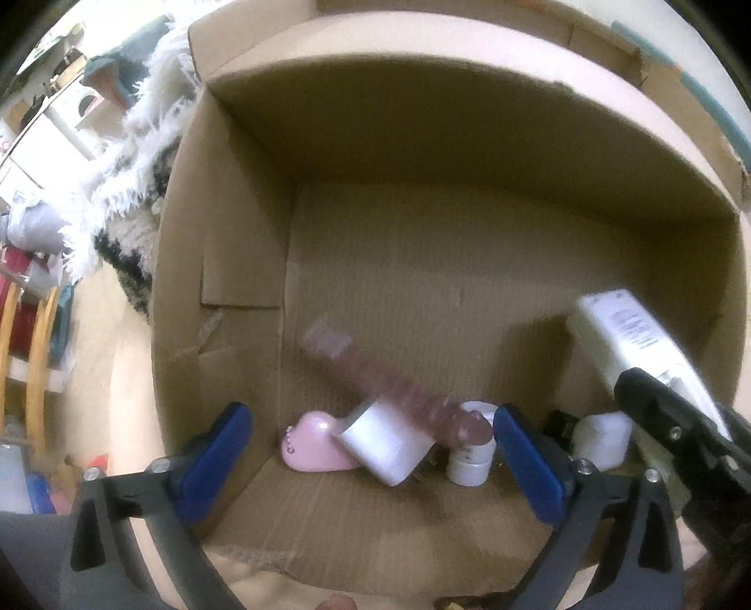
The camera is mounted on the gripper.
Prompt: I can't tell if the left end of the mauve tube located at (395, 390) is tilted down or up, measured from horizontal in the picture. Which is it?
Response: up

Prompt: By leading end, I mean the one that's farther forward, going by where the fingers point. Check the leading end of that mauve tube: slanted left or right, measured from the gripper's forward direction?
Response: left

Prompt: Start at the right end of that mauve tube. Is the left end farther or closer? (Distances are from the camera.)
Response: farther

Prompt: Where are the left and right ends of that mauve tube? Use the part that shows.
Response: (305, 331) and (487, 445)

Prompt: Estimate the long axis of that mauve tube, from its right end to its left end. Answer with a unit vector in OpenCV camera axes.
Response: x=-0.82, y=-0.45, z=0.37

